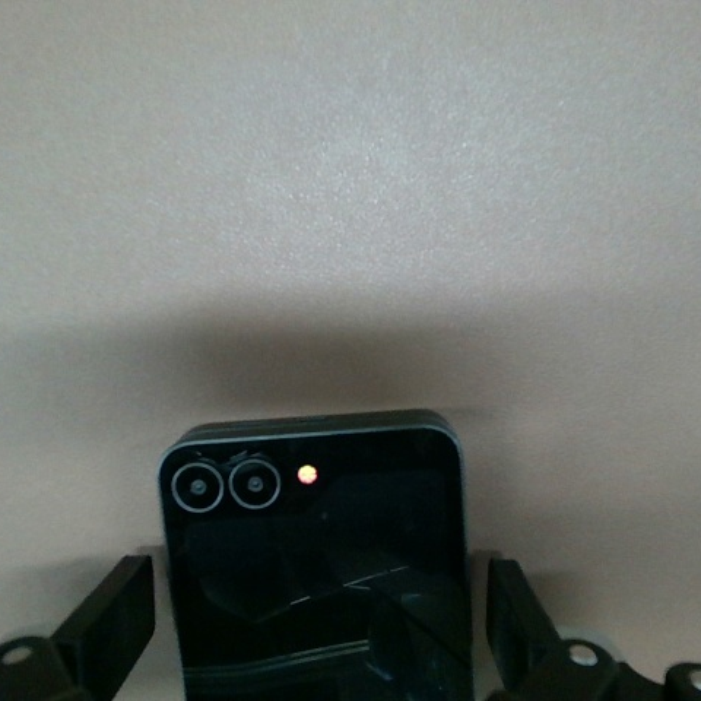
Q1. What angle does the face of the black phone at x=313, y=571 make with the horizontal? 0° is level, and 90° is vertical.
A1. 1 degree

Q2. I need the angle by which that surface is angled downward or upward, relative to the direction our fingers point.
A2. 2 degrees down

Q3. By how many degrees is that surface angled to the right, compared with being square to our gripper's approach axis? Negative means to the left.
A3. 1

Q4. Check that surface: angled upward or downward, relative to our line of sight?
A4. down

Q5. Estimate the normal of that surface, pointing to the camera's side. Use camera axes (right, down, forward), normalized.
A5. (0.01, 0.11, -0.99)

